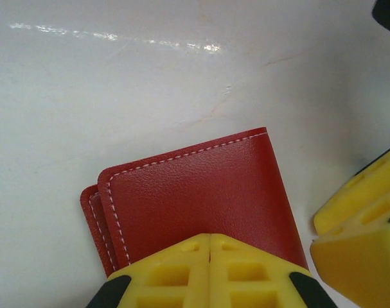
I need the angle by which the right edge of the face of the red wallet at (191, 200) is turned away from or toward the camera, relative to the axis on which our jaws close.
17° away from the camera
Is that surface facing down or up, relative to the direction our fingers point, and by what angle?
30° up
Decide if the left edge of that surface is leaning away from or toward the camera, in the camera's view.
Toward the camera
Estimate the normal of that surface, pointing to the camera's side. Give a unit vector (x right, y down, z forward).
[0.23, -0.07, -0.97]
